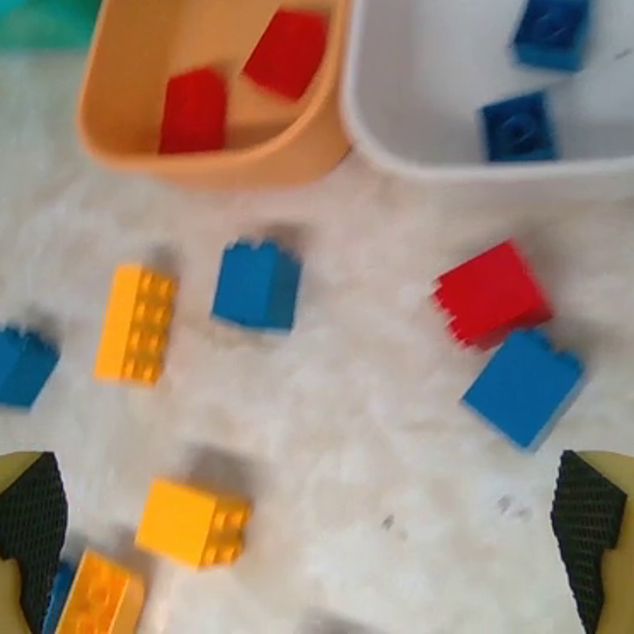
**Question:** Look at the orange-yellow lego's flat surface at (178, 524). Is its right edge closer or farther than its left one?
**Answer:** Closer

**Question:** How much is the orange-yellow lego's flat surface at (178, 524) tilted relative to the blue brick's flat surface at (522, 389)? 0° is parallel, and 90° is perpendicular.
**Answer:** 1 degree

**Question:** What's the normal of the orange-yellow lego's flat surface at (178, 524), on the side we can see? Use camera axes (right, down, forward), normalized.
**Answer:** [-0.40, -0.22, -0.89]

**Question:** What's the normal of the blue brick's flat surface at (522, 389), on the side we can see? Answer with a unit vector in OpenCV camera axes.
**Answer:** [-0.40, -0.21, -0.89]

